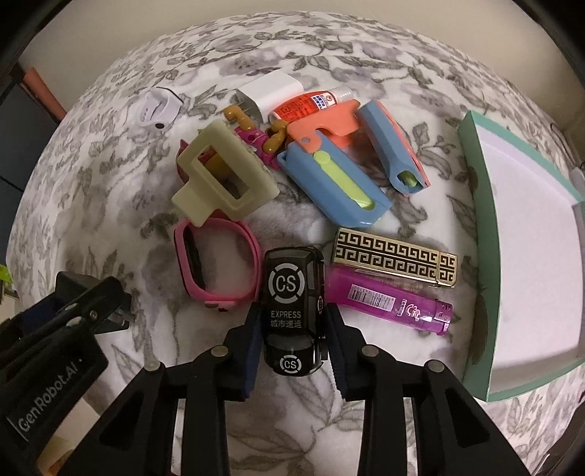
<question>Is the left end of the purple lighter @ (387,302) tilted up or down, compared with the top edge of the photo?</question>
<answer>up</answer>
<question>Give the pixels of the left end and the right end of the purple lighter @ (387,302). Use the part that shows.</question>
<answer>(323,279) and (449,322)</answer>
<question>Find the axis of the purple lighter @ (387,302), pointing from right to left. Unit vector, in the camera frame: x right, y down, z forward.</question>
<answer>(-0.93, -0.32, 0.18)</answer>
